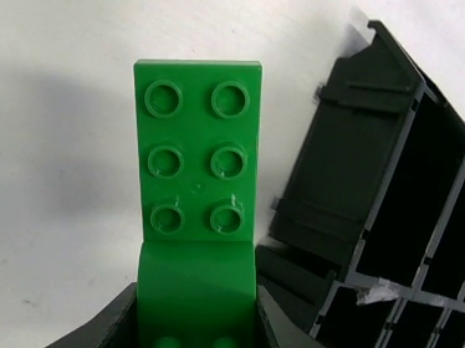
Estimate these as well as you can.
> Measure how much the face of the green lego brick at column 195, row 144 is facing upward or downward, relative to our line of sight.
Down by 15°
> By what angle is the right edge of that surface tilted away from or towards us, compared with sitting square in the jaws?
Away by 2°
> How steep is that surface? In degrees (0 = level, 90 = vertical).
39°
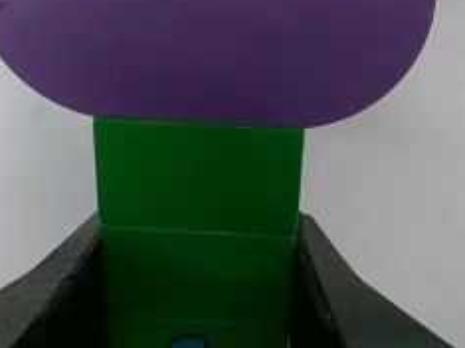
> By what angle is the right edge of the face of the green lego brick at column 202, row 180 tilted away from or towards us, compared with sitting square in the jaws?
Towards by 2°
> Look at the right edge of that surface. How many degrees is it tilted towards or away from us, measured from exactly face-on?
Towards by 6°
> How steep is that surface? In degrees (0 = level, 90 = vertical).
24°
